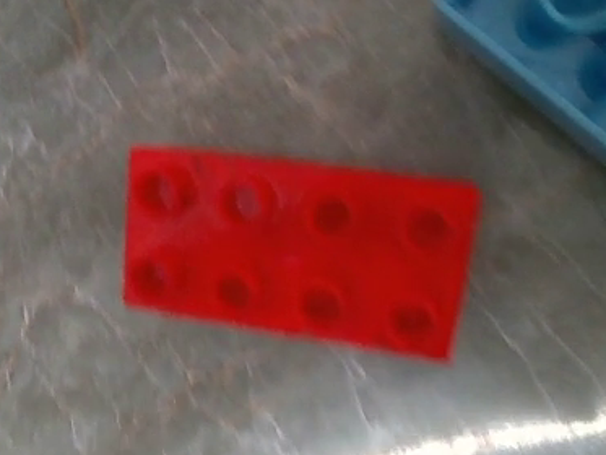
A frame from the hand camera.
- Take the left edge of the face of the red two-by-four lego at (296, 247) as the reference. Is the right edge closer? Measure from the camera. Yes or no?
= Yes
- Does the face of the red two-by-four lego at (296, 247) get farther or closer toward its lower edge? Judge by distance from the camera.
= Farther
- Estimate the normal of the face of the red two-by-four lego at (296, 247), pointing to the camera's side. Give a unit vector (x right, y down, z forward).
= x=-0.19, y=0.15, z=-0.97
